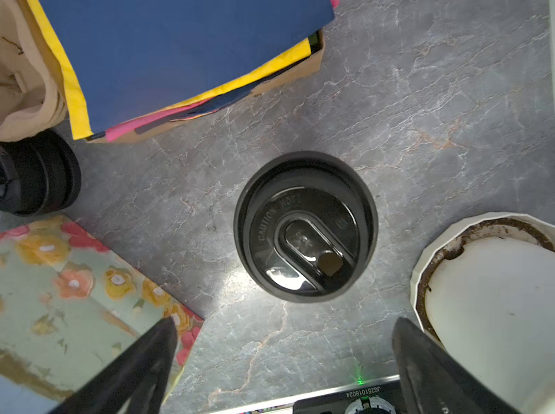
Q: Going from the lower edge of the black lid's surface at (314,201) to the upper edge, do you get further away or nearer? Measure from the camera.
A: Nearer.
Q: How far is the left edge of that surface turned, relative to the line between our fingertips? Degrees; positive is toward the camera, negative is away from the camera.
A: -4
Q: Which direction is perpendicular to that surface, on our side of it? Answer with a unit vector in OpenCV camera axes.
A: (-0.09, 0.26, -0.96)
